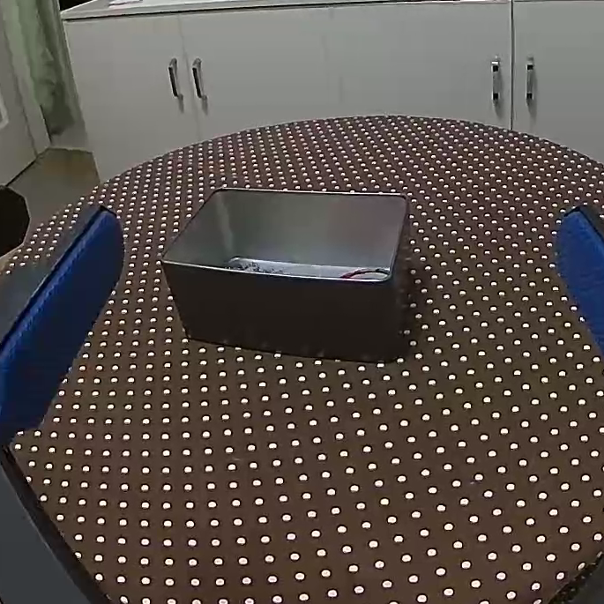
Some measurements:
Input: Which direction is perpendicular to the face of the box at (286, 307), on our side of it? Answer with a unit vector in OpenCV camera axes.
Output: x=-0.27, y=0.66, z=-0.70
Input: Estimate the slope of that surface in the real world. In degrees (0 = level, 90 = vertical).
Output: 90°.
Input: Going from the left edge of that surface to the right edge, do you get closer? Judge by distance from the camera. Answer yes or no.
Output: Yes.
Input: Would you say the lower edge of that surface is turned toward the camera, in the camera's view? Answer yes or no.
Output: No.
